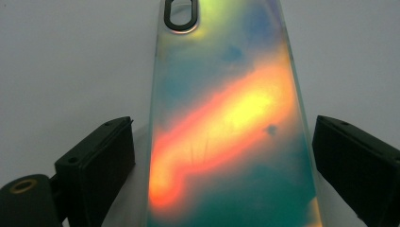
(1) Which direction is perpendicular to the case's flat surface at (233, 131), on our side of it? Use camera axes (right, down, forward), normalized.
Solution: (0.00, -0.34, -0.94)
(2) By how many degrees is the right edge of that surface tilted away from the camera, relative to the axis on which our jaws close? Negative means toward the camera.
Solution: 0
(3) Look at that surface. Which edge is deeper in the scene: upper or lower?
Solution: The upper edge
